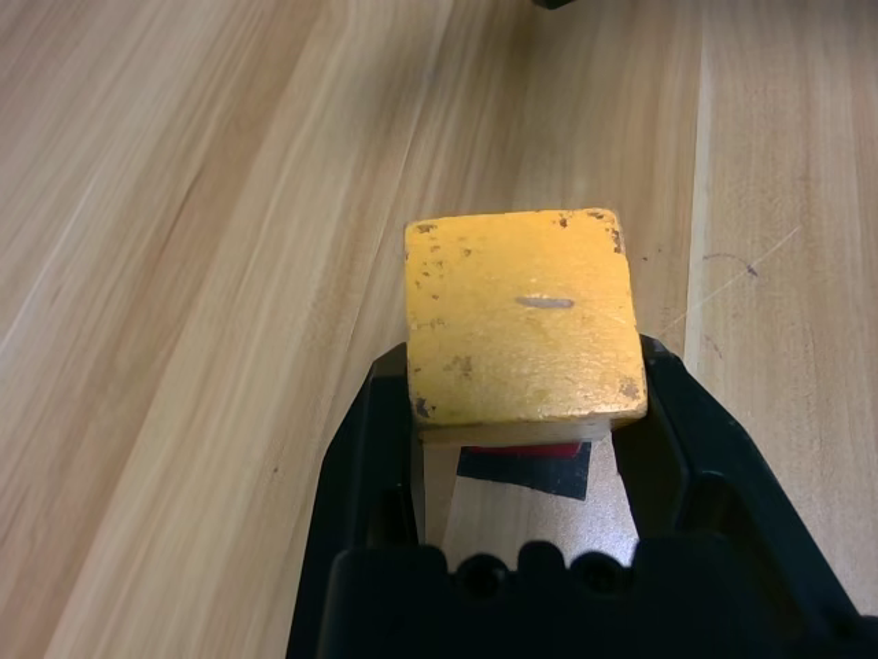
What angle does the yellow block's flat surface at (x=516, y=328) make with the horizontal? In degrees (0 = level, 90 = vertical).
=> 6°
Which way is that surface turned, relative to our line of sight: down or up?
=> up
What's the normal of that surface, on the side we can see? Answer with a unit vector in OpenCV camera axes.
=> x=-0.08, y=-0.28, z=-0.96
